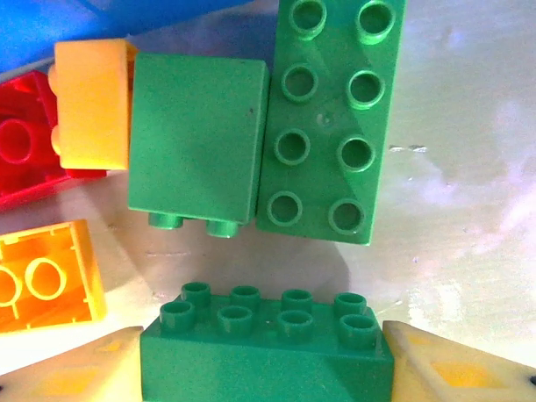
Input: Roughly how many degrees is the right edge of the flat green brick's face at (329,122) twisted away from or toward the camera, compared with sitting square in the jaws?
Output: 5° toward.
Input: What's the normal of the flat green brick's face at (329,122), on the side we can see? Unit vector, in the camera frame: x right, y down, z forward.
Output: x=-0.07, y=0.10, z=-0.99
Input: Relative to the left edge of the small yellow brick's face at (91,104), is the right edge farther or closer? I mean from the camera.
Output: Closer.
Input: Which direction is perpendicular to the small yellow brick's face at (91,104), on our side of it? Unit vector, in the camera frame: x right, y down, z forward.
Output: x=-0.11, y=0.10, z=-0.99
